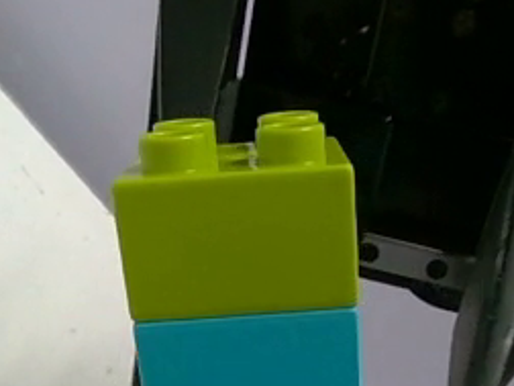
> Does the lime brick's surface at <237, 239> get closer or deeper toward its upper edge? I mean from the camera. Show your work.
Normal (right, down, forward): x=-0.03, y=0.19, z=-0.98
Result: Closer
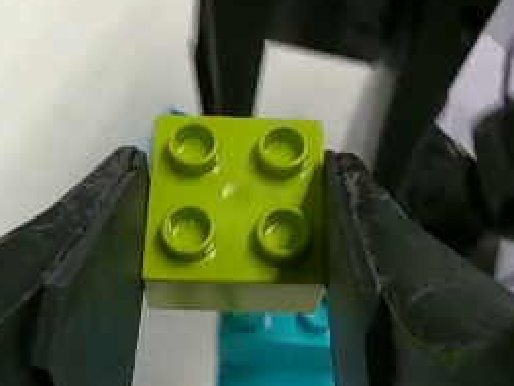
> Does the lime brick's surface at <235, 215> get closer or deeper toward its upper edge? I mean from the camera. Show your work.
Normal (right, down, forward): x=0.04, y=-0.39, z=-0.92
Result: Deeper
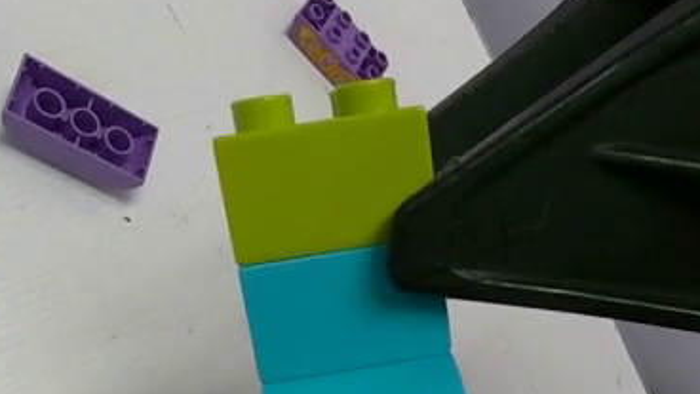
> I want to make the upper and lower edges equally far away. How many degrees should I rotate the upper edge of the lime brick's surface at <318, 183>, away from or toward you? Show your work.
Normal (right, down, forward): x=0.06, y=0.09, z=-0.99
Result: Turn it away from me by 4°
